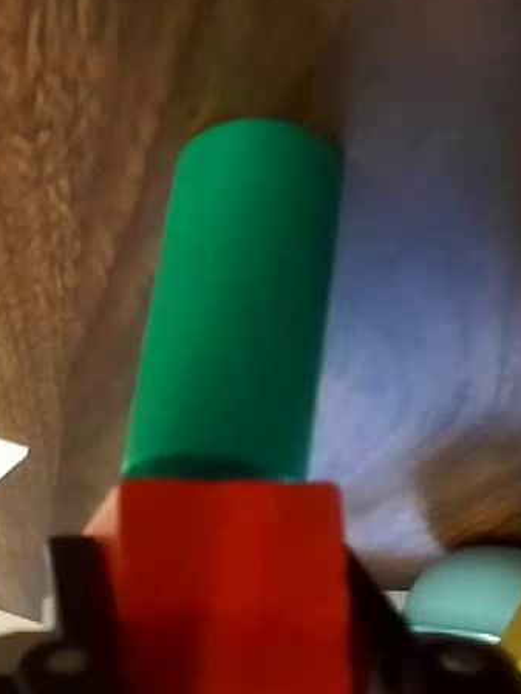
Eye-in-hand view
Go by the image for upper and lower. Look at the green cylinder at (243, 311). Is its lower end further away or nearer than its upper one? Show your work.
Ends: lower (224, 492); upper (263, 120)
Axis, upper to lower (right, down, forward): (-0.07, 0.86, -0.51)
Result: nearer

